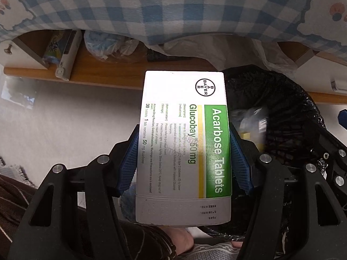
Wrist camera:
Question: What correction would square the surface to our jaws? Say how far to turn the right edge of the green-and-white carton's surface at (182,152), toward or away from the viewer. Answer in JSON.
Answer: {"turn": "none", "degrees": 0}

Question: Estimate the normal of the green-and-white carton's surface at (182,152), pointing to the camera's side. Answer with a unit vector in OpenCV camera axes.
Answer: [-0.04, -0.23, -0.97]

